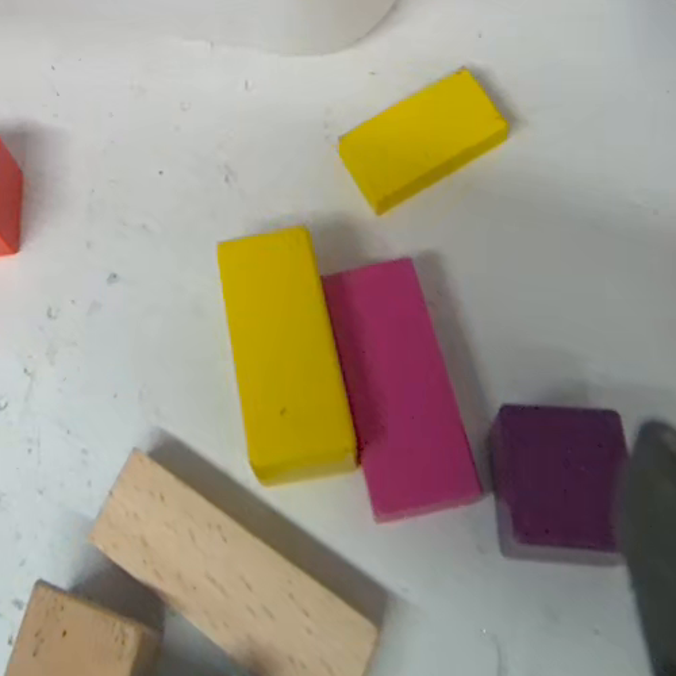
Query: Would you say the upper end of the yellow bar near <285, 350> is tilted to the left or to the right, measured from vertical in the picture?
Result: To the left
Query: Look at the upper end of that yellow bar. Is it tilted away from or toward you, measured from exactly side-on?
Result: Away from me
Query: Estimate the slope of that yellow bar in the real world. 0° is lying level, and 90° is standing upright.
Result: 0 degrees
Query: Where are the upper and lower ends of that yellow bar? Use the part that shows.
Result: <267, 232> and <306, 479>
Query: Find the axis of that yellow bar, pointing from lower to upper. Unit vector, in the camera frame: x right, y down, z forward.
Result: [-0.17, -0.94, 0.28]
